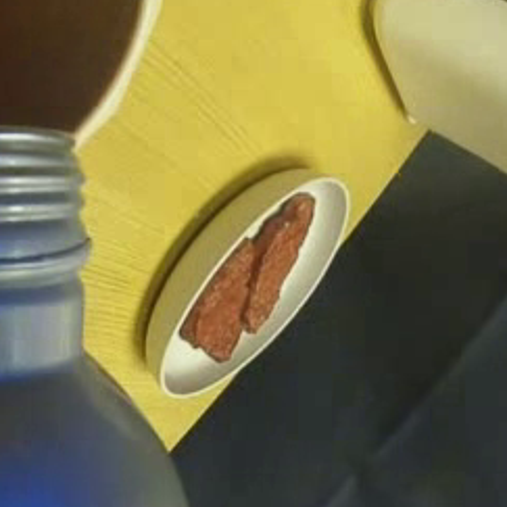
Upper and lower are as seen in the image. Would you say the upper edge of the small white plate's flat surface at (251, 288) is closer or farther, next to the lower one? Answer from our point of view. closer
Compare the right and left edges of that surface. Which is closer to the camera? the left edge
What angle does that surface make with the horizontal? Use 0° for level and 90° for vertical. 2 degrees
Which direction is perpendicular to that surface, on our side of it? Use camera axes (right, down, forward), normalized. x=0.76, y=0.50, z=-0.42
